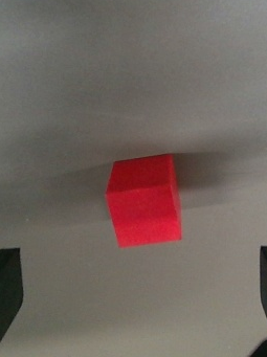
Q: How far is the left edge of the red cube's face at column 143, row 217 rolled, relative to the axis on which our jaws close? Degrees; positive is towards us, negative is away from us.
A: -1
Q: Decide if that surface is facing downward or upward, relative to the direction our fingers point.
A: down
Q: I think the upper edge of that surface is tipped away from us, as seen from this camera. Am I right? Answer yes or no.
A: no
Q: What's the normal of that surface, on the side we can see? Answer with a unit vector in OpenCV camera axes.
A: (-0.09, 0.46, -0.89)
